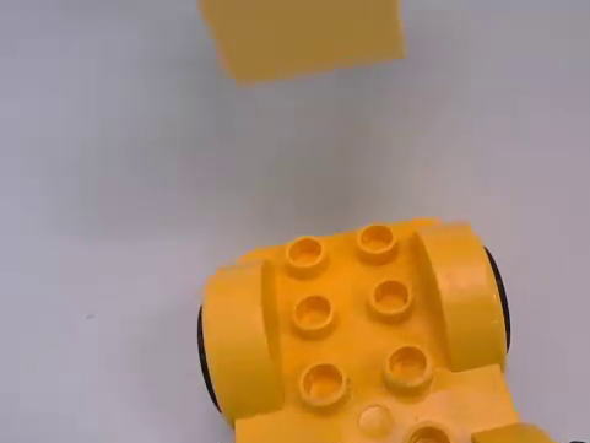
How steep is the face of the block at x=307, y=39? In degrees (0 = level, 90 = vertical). 84 degrees
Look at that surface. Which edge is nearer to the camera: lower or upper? upper
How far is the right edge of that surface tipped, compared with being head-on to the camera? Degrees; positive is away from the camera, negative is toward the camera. 1
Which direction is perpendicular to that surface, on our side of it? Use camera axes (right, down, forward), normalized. [0.01, 0.64, -0.77]
